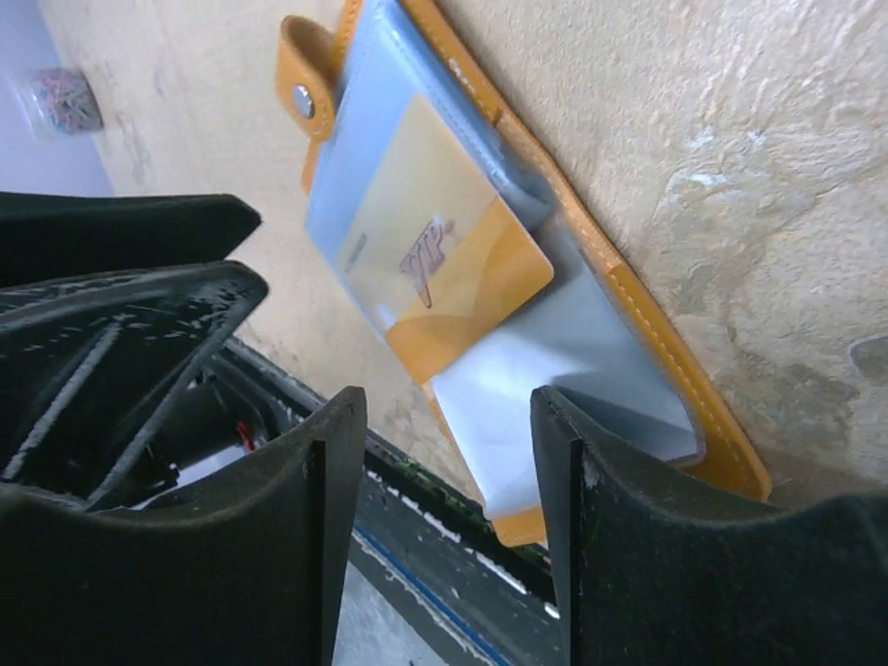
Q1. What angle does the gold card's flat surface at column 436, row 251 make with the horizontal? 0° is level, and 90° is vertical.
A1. 3 deg

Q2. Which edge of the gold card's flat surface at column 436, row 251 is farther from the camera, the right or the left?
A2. Left

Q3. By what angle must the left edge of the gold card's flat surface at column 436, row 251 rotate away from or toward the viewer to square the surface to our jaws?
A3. Turn it toward the viewer by 48 deg

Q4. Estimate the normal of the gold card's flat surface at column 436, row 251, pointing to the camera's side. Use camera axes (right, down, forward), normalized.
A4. x=-0.75, y=0.40, z=-0.53

